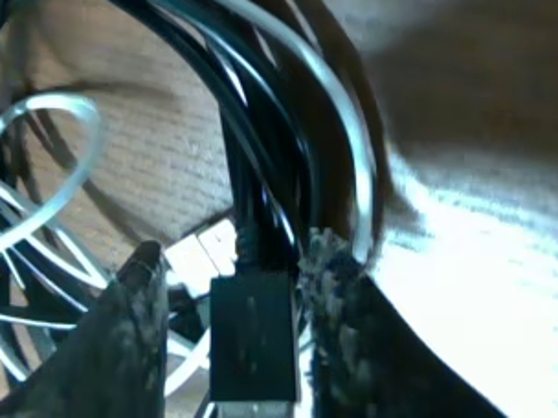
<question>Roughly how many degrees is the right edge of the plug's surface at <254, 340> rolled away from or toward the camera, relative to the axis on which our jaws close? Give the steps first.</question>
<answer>Normal (right, down, forward): (0.03, -0.16, -0.99)
Line between the fingertips: (1.00, 0.00, 0.09)
Result: 3° toward</answer>
